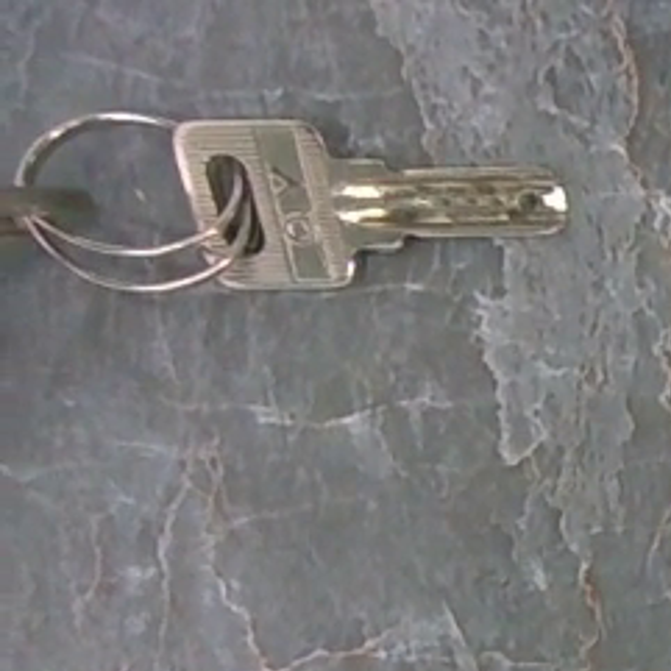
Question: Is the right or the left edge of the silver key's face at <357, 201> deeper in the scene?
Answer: The left edge

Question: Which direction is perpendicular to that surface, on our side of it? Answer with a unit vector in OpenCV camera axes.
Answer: (-0.44, 0.07, -0.90)

